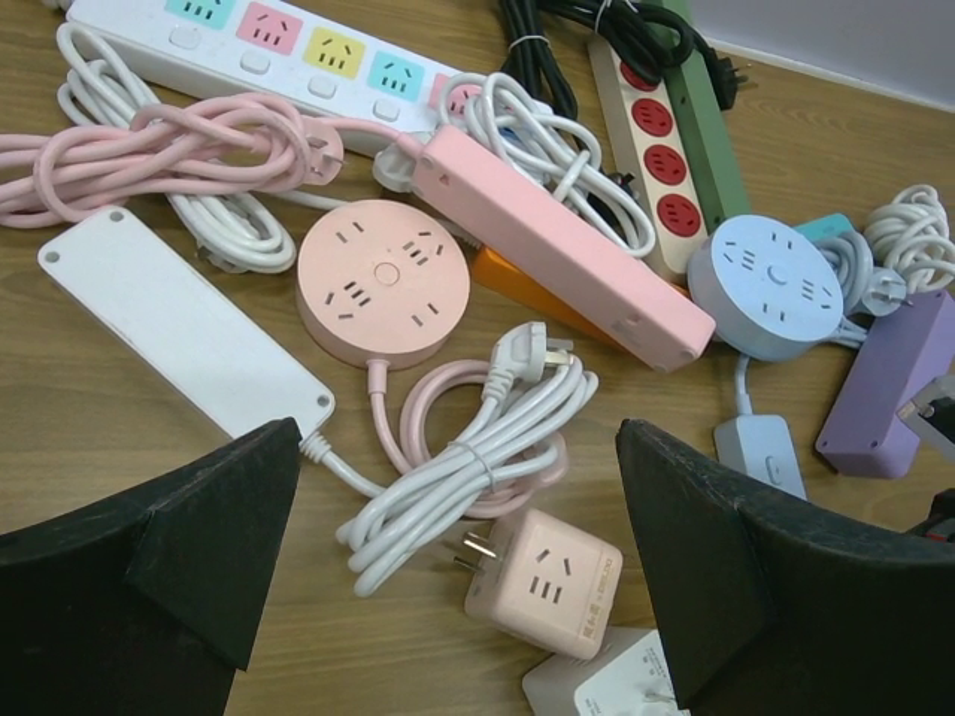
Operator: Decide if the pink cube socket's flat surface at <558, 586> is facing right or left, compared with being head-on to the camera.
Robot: right
